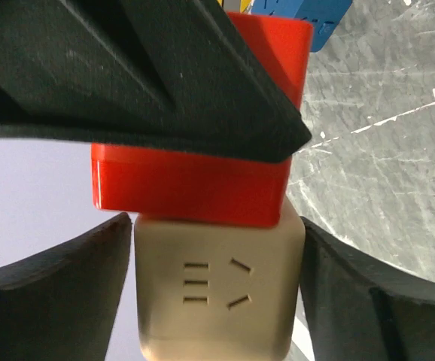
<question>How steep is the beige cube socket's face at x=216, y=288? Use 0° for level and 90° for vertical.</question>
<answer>61°</answer>
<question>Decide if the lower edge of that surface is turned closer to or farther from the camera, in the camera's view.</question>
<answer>farther from the camera</answer>
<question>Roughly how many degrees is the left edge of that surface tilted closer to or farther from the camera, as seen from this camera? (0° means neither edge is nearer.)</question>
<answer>1° closer to the camera</answer>
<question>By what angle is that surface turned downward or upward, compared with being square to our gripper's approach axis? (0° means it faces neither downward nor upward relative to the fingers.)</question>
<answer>36° upward</answer>
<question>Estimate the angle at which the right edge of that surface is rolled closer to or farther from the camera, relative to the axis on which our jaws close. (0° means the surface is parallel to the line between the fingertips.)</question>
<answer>3° farther from the camera</answer>
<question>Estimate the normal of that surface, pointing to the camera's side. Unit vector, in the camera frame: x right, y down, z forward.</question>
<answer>[0.01, 0.25, -0.97]</answer>
